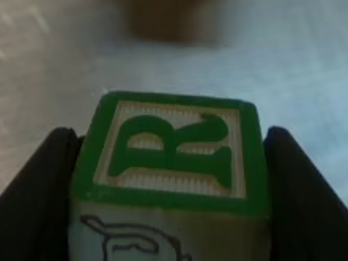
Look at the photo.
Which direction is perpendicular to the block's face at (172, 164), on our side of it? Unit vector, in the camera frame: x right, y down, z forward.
(0.05, -0.71, -0.70)
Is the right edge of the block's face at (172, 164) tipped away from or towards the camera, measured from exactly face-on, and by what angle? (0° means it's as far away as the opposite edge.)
3 degrees away
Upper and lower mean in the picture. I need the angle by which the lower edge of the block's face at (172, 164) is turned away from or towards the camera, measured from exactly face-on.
42 degrees towards
